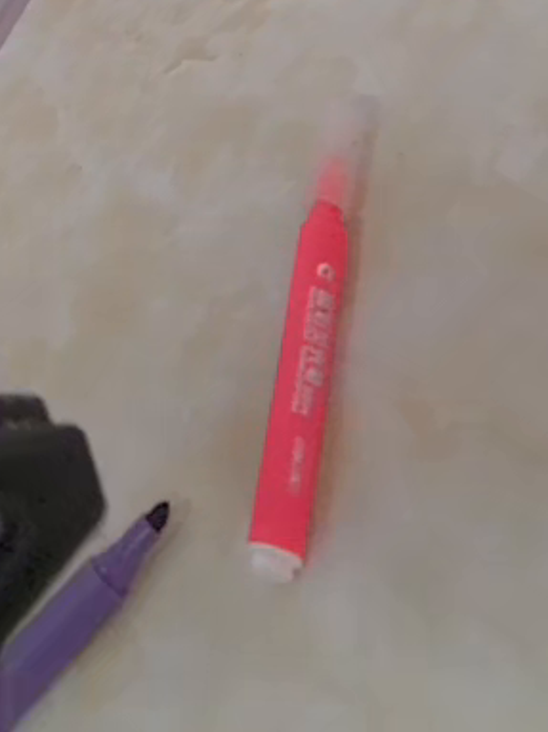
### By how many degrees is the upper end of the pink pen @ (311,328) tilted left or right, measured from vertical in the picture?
Right by 9°

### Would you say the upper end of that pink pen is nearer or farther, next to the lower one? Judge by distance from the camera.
Farther

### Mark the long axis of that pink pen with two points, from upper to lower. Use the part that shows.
(348,95) and (272,579)

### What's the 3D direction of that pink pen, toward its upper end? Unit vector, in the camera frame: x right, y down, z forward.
x=0.19, y=-0.88, z=0.44

